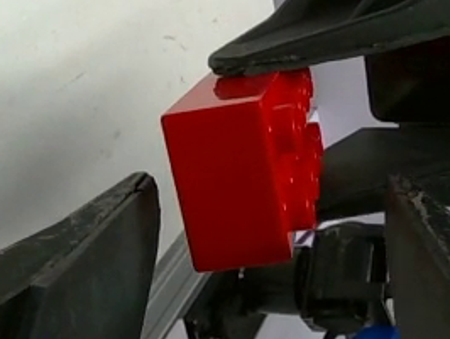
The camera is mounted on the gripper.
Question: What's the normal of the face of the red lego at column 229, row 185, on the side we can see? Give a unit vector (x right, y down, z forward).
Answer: (-0.10, 0.31, -0.95)

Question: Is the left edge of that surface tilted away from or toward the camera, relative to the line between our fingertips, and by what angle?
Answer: 1° toward

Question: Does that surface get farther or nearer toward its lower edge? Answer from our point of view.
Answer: farther

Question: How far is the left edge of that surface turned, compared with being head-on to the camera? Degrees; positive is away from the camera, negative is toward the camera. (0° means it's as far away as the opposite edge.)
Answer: 6

